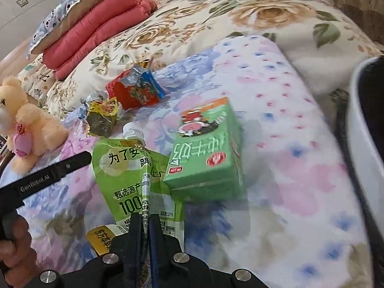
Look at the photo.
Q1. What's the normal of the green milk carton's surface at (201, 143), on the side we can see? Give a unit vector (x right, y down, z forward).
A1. x=-0.39, y=-0.71, z=-0.59

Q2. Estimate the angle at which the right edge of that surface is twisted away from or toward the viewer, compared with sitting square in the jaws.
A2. 32° toward the viewer.

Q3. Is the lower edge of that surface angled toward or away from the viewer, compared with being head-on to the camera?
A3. Toward the viewer.

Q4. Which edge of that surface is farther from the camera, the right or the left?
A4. The left edge.

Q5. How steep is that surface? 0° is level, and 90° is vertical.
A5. 7°.

